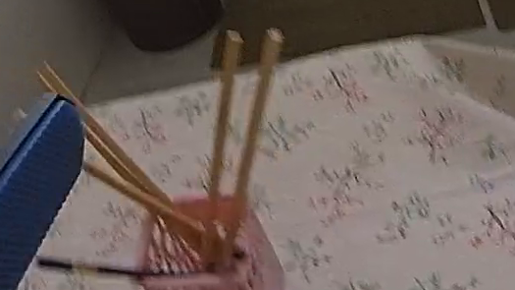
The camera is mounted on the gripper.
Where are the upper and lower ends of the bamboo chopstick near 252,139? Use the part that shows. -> 275,28 and 230,250
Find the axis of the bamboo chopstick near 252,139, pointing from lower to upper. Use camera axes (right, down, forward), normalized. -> [0.19, -0.92, -0.33]
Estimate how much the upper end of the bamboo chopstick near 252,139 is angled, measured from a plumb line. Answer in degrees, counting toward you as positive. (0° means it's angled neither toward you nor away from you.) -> -21
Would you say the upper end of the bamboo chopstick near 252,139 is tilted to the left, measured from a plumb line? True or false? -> False.
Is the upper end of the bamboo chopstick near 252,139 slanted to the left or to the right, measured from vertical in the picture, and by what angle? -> 11 degrees right.
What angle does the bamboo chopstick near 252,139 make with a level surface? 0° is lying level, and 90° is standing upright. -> 52 degrees.
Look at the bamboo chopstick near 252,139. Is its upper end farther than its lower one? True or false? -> False.
